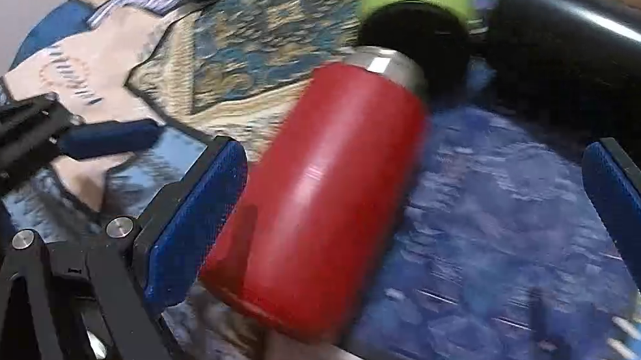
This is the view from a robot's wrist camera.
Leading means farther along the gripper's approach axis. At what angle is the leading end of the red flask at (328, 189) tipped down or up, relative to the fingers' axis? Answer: Up by 29°
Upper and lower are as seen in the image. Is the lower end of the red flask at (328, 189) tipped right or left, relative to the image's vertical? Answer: Left
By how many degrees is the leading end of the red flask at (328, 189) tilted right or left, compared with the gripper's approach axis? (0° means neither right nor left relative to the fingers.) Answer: Right by 20°
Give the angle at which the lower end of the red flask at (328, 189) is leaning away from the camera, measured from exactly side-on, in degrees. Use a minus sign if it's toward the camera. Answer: -21
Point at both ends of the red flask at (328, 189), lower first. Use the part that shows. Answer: (263, 323) and (395, 51)
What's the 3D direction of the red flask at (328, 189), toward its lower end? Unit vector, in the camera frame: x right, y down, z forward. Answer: x=-0.43, y=0.84, z=-0.33
